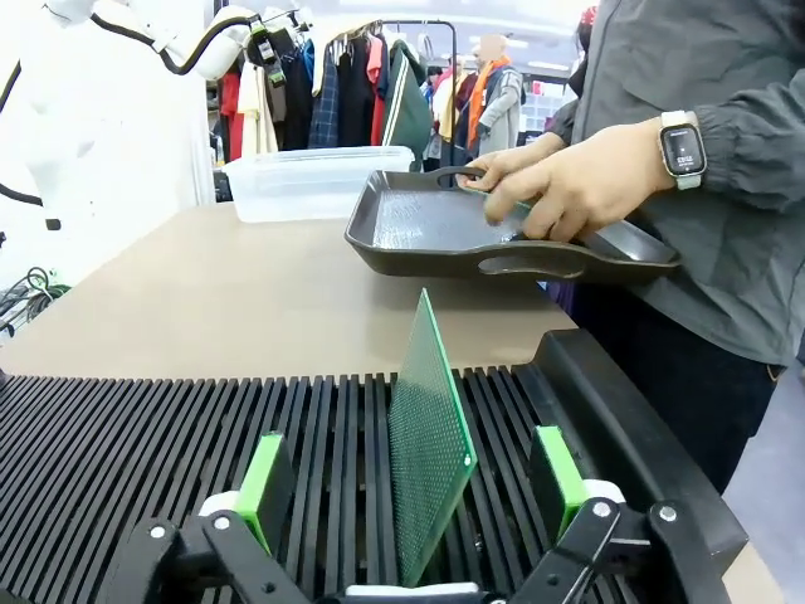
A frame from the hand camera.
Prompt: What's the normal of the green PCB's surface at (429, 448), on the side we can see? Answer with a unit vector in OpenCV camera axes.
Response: x=-0.97, y=-0.18, z=-0.15

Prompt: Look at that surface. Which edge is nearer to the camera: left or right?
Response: The right edge

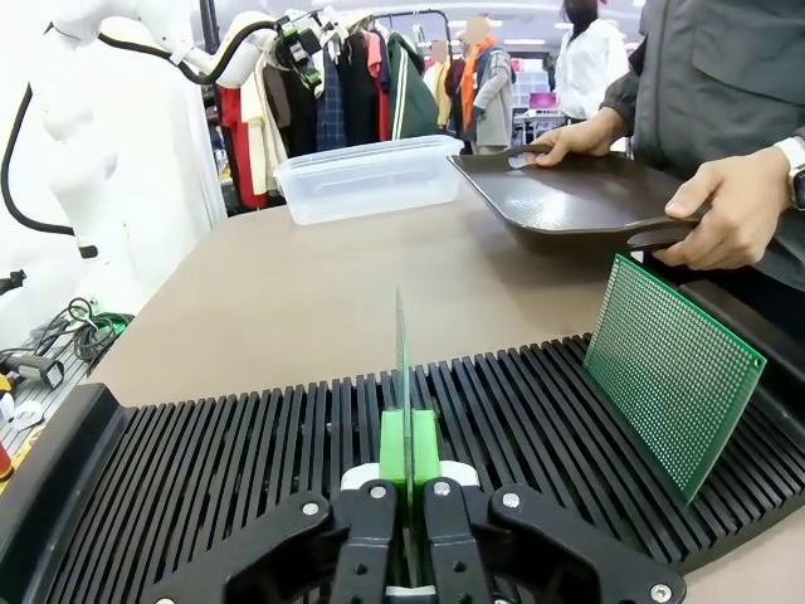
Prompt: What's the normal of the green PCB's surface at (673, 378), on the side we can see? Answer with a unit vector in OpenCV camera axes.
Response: x=-0.99, y=-0.06, z=-0.15

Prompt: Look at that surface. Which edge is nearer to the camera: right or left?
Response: The right edge

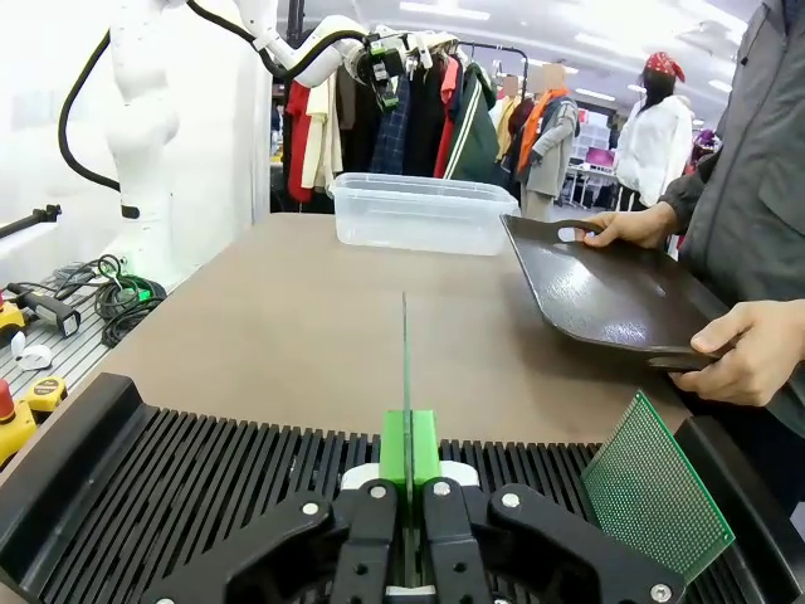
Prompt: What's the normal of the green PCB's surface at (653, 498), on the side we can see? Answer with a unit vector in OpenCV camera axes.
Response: x=-0.95, y=-0.29, z=-0.11

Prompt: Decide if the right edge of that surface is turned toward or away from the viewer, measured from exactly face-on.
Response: Toward the viewer

